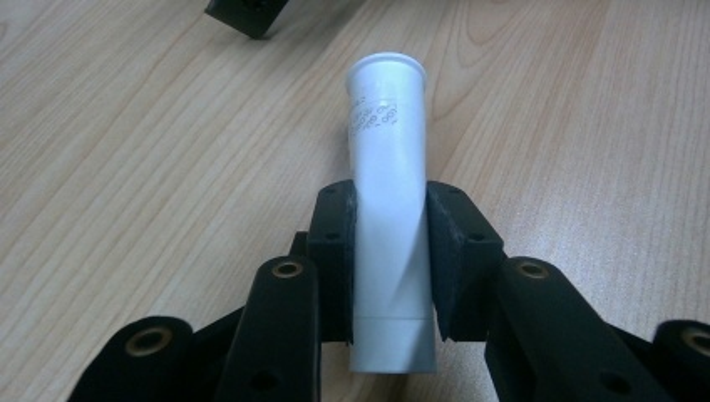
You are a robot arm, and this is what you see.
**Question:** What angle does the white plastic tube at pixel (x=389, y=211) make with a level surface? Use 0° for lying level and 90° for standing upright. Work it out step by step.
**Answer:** Ends: upper (x=386, y=53); lower (x=390, y=373)
Axis, lower to upper (right, down, forward): x=0.01, y=-0.96, z=0.27
Up: x=-0.06, y=-0.44, z=-0.90
Result: 10 degrees

